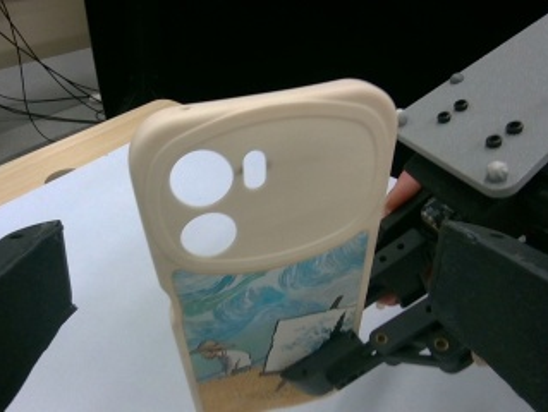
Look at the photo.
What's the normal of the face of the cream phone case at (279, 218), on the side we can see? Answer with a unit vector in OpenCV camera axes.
(0.29, 0.53, -0.80)
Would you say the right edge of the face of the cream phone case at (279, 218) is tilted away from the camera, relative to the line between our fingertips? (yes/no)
Yes
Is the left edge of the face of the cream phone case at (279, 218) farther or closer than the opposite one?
Closer
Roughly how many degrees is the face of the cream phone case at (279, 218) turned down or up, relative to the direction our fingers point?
Down by 15 deg
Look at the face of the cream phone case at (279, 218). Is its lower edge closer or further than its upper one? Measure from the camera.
Further
